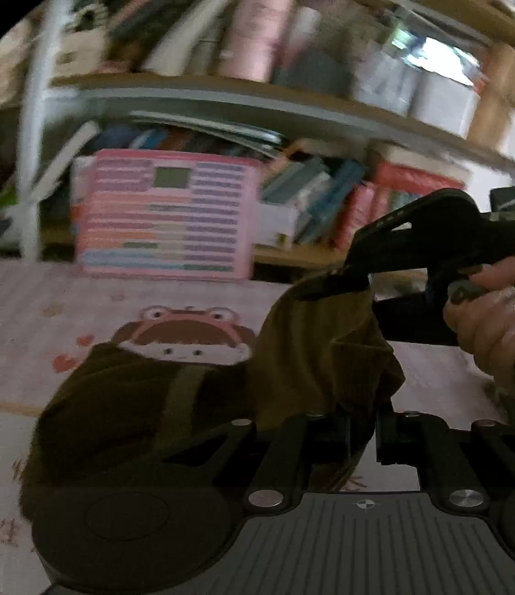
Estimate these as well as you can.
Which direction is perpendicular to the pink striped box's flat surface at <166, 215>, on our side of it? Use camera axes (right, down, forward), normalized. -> [0.16, 0.04, -0.99]
